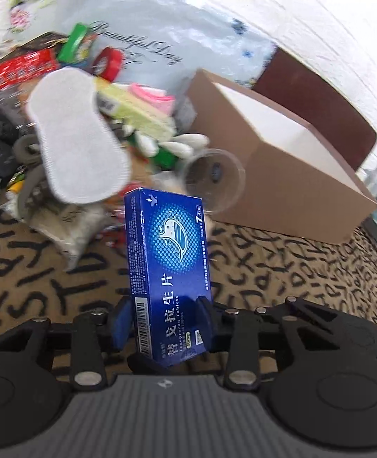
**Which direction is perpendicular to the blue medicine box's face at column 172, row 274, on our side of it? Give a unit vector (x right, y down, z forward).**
(0.67, -0.20, -0.72)

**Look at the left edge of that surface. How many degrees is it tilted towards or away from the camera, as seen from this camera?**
39 degrees towards

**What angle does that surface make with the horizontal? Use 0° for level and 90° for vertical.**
31 degrees

